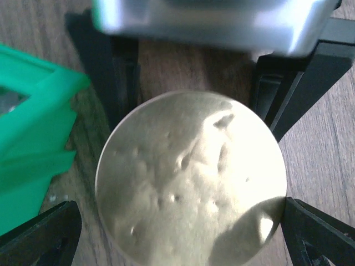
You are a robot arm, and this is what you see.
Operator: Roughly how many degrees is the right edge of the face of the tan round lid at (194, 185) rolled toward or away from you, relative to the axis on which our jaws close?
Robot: 1 deg away
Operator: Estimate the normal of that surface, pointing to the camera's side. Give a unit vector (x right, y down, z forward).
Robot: (0.01, -0.03, -1.00)
